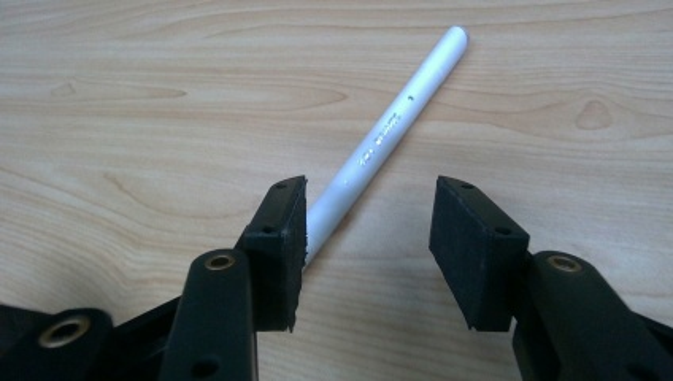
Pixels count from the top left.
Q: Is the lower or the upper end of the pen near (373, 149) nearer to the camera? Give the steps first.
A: Ends: lower (293, 257); upper (464, 28)
Axis, upper to lower (right, down, forward): (-0.59, 0.78, -0.23)
Result: lower
